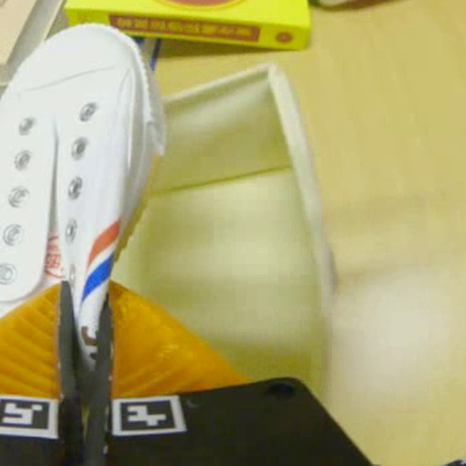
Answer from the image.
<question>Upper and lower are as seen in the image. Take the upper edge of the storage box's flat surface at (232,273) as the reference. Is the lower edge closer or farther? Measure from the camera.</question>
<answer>Closer</answer>
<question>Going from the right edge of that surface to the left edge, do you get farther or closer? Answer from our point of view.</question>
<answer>Farther</answer>
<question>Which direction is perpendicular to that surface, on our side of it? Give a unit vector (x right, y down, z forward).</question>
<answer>(-0.19, -0.30, -0.93)</answer>
